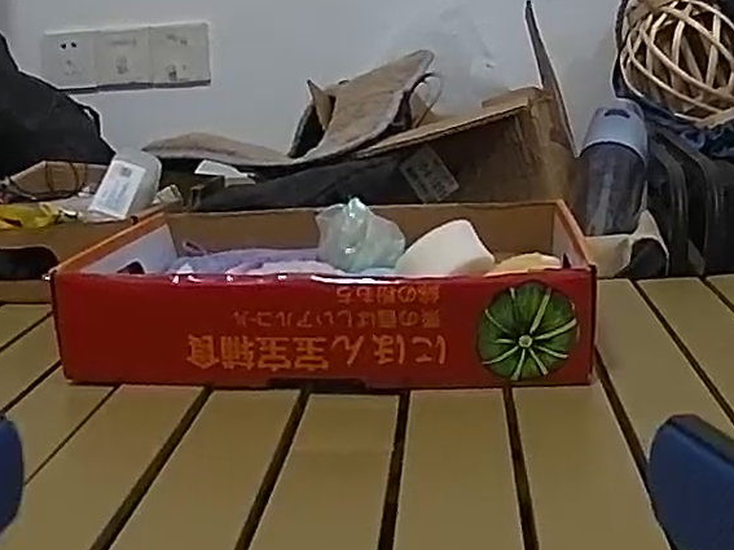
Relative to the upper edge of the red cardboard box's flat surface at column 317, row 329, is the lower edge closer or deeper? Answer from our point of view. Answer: deeper
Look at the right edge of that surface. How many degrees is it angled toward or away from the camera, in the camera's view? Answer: 10 degrees toward
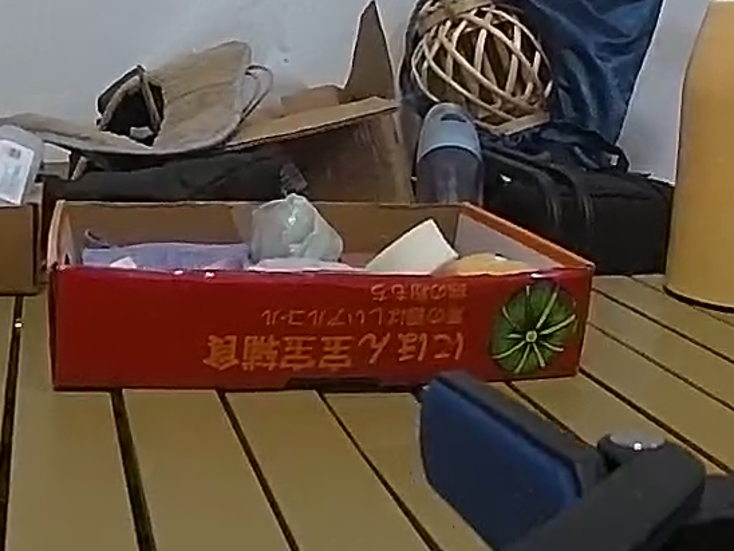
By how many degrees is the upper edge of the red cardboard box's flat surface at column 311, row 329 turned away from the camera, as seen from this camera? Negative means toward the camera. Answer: -21
